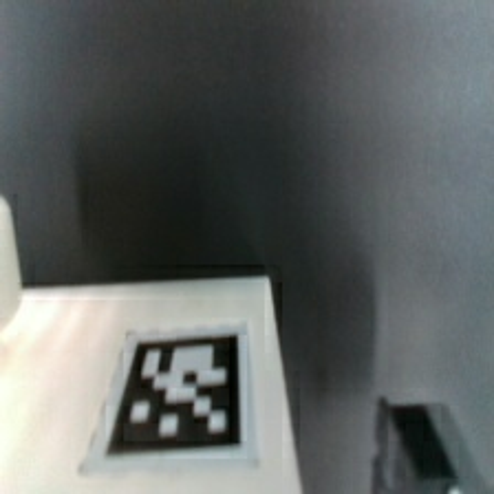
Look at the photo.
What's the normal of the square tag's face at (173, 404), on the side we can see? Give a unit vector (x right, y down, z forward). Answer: [-0.02, -0.92, -0.39]
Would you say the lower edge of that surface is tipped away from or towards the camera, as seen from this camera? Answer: towards
